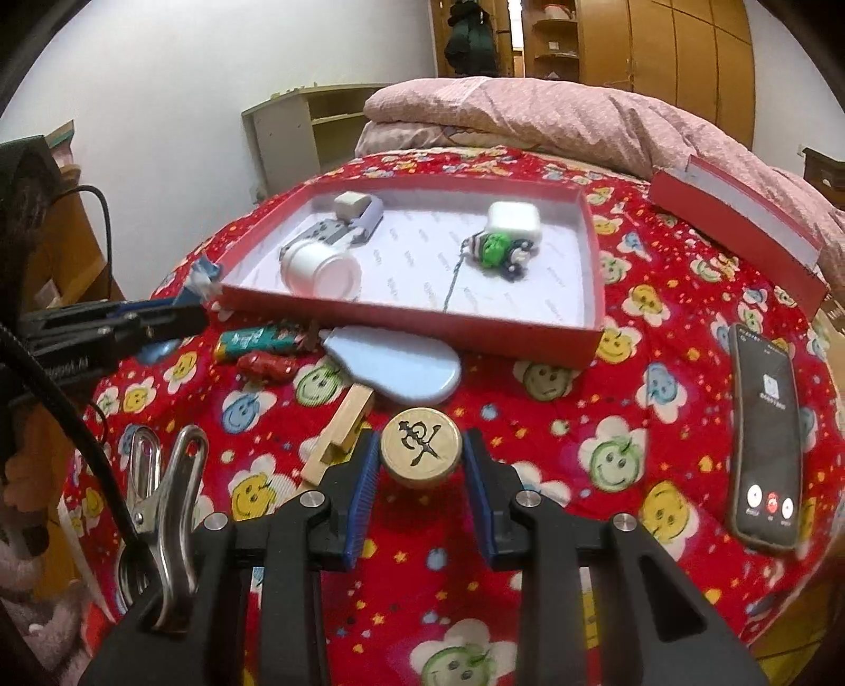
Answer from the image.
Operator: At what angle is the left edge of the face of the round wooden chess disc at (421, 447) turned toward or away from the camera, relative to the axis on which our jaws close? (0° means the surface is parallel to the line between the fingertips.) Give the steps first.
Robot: Normal (right, down, forward): (-0.08, -0.67, -0.74)
Line between the fingertips: (1.00, 0.00, 0.00)
Result: away from the camera by 5°
